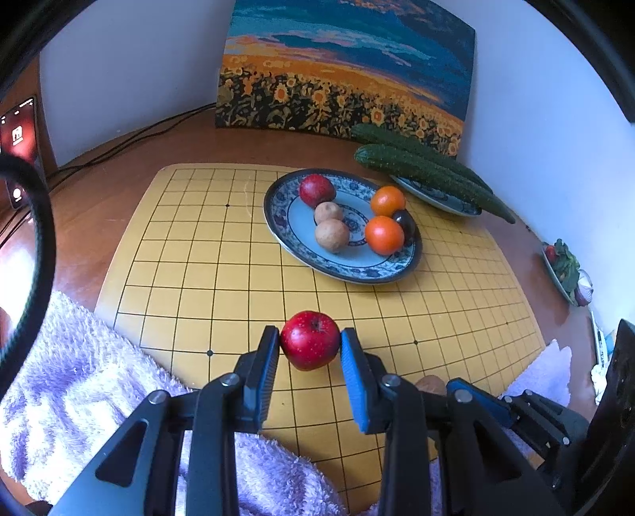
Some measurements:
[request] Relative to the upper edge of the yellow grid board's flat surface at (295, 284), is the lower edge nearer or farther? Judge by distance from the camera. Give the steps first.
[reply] Normal (right, down, forward): [0.23, -0.63, -0.74]
Result: nearer
